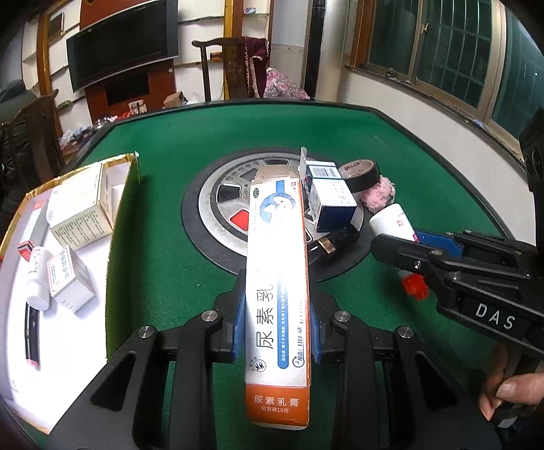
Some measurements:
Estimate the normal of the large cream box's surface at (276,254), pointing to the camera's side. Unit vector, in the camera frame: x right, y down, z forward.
[-0.27, -0.43, -0.86]
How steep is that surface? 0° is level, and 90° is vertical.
24 degrees
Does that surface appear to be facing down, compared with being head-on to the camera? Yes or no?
no
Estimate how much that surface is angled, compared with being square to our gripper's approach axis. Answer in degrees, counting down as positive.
-42
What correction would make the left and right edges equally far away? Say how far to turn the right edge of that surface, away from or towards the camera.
turn it 16 degrees away from the camera
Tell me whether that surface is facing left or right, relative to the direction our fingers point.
left
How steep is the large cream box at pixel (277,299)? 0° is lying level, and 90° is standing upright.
18 degrees
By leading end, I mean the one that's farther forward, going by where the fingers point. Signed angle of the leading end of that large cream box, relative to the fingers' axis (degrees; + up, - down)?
50
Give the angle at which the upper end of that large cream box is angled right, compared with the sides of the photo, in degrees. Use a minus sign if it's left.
0
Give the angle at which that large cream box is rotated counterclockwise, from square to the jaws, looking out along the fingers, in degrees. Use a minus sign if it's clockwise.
0
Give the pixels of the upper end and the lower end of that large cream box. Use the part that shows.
(276,165) and (277,429)
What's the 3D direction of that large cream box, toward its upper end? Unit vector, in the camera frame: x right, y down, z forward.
[0.01, -0.91, 0.42]
